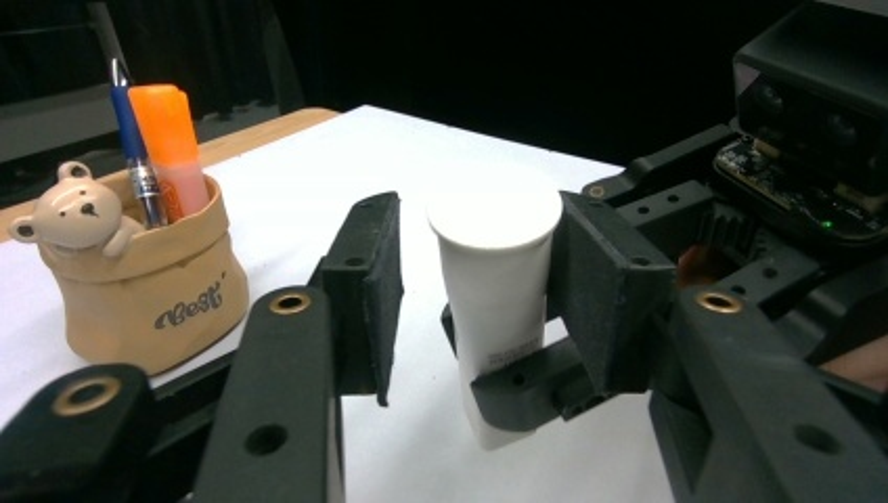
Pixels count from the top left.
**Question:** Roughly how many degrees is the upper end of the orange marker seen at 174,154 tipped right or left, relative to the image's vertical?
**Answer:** 15° left

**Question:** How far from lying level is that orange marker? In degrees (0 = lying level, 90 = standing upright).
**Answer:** 75°

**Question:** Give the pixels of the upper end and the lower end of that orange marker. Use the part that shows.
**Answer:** 156,85 and 190,218

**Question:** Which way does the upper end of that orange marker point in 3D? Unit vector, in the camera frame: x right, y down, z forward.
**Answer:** x=-0.06, y=-0.94, z=-0.35

